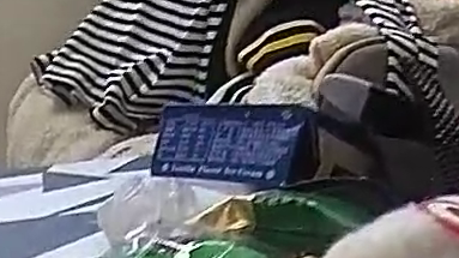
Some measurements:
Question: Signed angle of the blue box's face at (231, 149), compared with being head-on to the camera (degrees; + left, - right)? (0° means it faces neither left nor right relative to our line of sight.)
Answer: 41

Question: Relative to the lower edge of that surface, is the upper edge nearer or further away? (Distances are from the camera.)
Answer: further away

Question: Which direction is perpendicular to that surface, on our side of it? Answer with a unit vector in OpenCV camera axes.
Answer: (-0.63, -0.35, -0.70)

